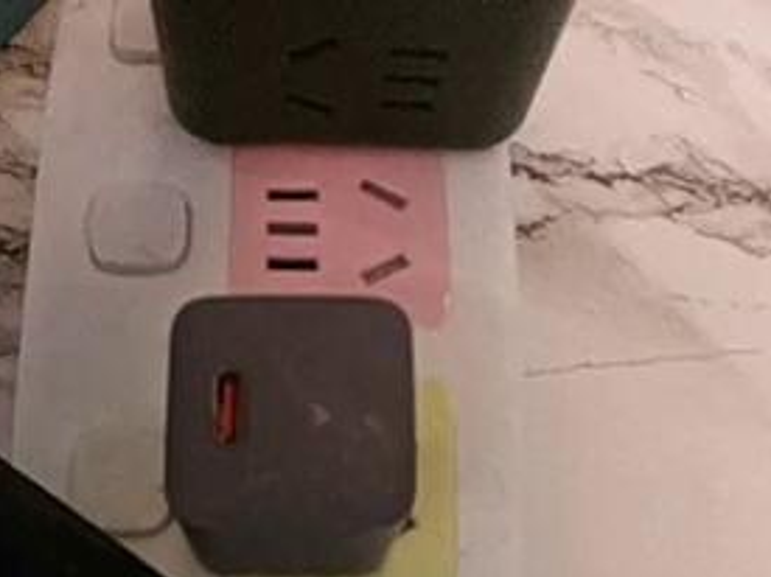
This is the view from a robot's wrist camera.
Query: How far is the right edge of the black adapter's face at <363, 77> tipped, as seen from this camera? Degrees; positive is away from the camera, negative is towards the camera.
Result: 3
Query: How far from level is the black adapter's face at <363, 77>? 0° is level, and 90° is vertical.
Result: 89 degrees
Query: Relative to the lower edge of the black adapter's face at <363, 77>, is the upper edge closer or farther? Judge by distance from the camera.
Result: closer
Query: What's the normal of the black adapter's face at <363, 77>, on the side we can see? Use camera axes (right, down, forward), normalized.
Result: (0.03, 0.91, -0.40)
